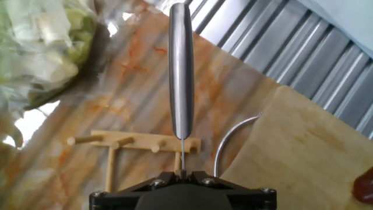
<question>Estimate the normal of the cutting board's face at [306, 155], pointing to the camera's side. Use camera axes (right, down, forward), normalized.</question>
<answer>[0.01, -0.07, -1.00]</answer>
